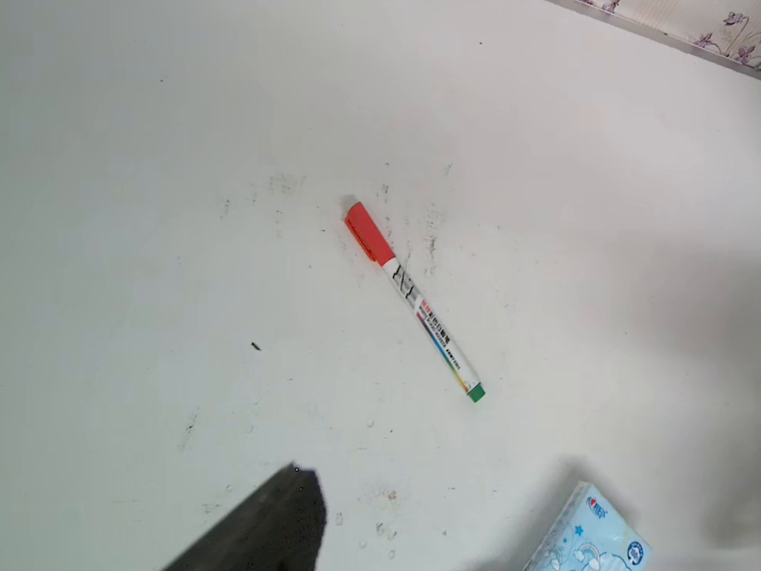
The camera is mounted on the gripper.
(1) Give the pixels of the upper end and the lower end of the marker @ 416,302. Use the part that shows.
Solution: 349,207 and 482,397
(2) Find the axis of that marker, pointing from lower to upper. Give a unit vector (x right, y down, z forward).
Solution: x=-0.57, y=-0.80, z=0.20
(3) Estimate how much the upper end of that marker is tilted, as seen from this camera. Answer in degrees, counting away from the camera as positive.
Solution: 9
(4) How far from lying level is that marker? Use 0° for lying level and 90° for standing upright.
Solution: 1°
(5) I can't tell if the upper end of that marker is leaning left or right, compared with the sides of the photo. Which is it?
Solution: left
